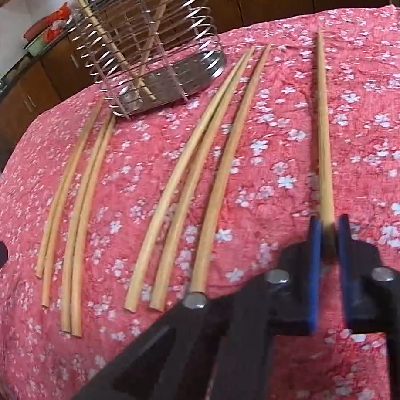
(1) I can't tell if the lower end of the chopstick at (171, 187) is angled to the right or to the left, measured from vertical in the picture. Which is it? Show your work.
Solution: Ends: lower (129, 310); upper (234, 71)
Result: Left
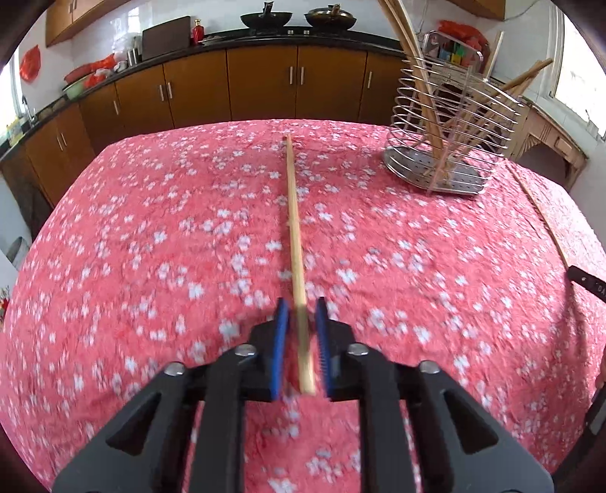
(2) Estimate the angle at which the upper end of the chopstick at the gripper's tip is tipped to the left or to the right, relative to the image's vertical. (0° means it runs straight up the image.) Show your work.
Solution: Ends: upper (288, 134); lower (308, 395)
Result: 4° left
